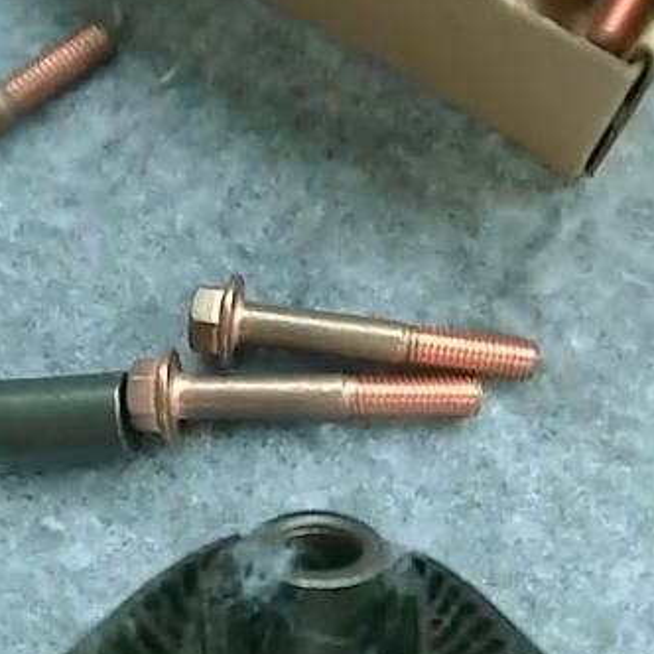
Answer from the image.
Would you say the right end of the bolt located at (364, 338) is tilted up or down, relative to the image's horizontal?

down

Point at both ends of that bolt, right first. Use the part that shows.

(538, 363) and (190, 313)

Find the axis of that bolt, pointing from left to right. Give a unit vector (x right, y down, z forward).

x=0.99, y=0.14, z=-0.02

